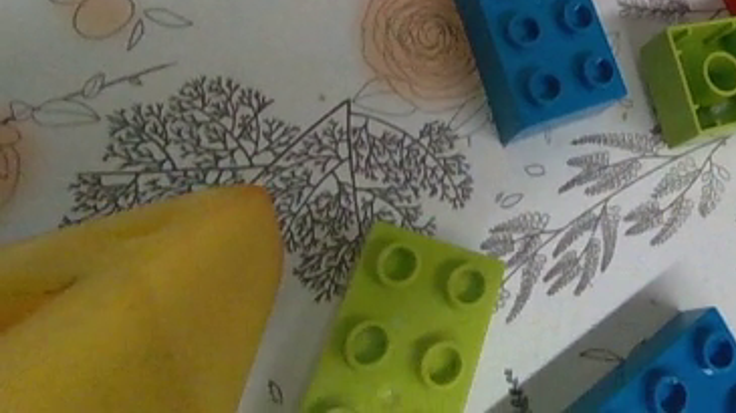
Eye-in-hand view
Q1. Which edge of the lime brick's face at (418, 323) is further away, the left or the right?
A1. The right edge

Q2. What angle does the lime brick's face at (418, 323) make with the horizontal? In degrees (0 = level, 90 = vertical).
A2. 1 degree

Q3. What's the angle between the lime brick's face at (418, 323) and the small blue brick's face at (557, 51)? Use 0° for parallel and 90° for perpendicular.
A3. 2 degrees

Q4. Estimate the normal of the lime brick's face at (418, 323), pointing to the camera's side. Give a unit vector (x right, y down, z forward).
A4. x=0.12, y=-0.16, z=-0.98

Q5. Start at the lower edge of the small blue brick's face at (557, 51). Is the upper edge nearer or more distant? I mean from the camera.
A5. More distant

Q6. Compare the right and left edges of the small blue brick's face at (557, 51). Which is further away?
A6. The right edge

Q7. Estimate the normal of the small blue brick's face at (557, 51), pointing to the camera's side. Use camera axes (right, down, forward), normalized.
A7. x=0.10, y=-0.15, z=-0.98

